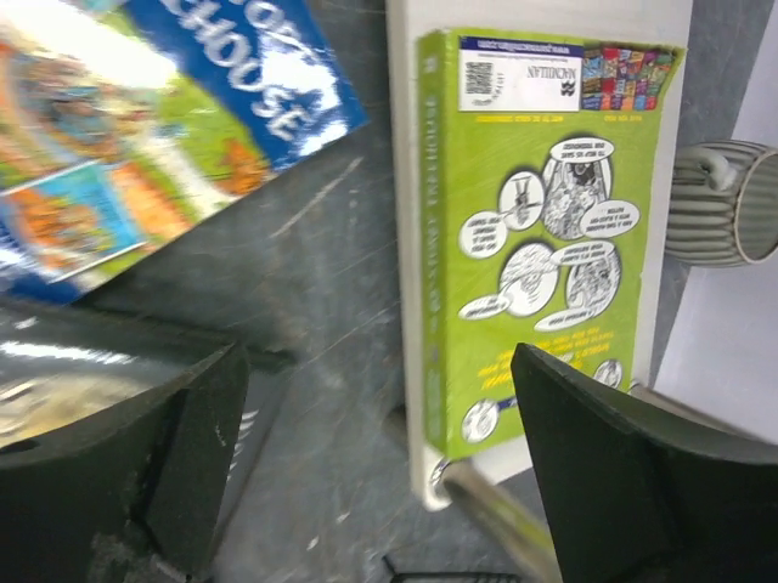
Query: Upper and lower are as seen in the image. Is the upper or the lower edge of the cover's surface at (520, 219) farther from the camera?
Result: lower
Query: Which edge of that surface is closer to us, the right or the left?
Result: left
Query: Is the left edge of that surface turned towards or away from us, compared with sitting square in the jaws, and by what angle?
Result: towards by 26°
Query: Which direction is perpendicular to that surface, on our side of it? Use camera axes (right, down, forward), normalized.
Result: [0.45, 0.25, -0.86]
